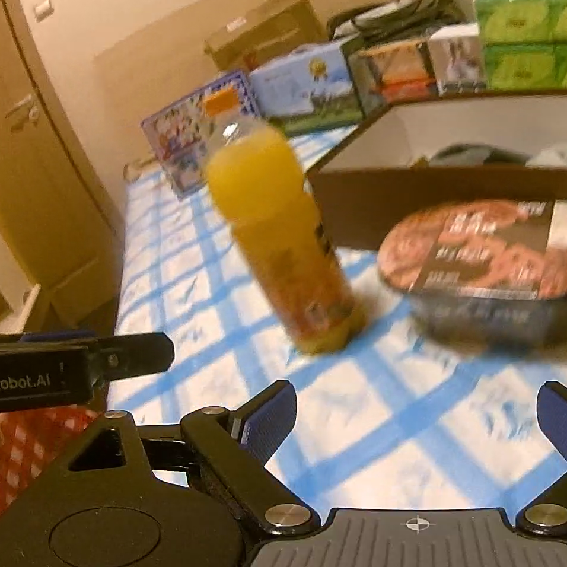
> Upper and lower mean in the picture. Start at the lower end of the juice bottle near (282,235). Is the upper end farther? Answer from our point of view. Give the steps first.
Ends: upper (232,119); lower (338,349)
Axis, lower to upper (right, down, forward): (-0.42, -0.81, -0.41)
Result: No
